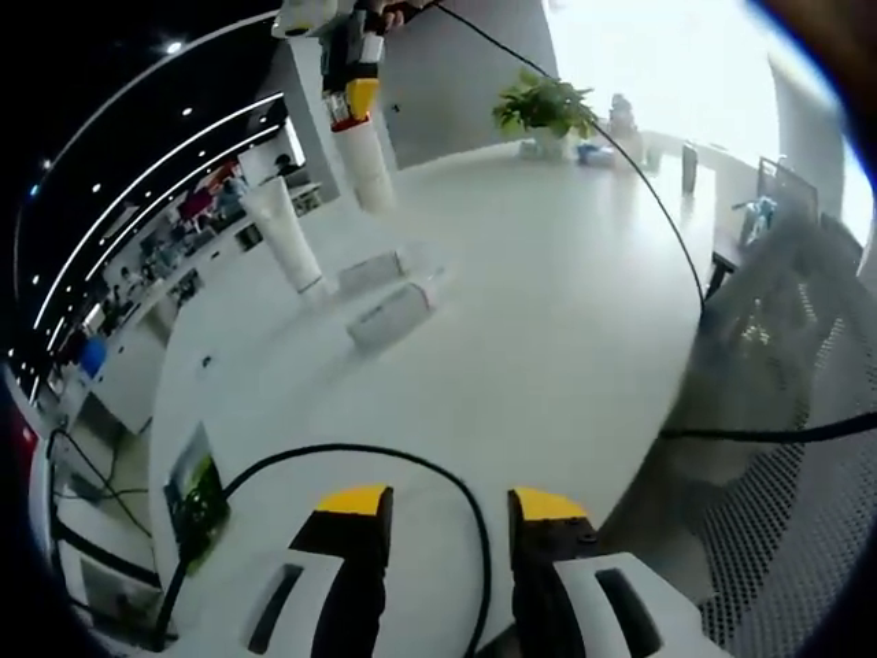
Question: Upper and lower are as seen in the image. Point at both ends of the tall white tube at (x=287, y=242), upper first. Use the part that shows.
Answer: (x=260, y=182) and (x=318, y=301)

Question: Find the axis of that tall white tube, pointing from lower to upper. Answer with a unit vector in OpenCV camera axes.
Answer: (-0.24, -0.75, -0.62)

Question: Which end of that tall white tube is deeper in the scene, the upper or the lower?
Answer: lower

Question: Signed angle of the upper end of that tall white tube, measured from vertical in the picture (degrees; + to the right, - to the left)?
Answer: -26

